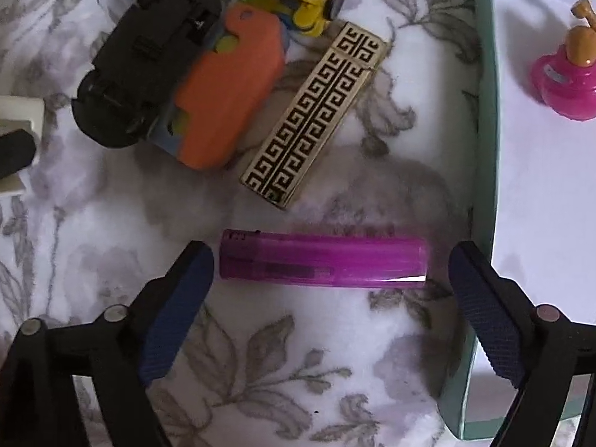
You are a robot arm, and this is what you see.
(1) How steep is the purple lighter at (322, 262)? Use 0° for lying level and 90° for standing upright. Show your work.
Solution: Ends: right (426, 264); left (219, 253)
Axis, left to right (right, down, forward): x=1.00, y=0.06, z=-0.08
Up: x=-0.08, y=0.01, z=-1.00
Result: 0°
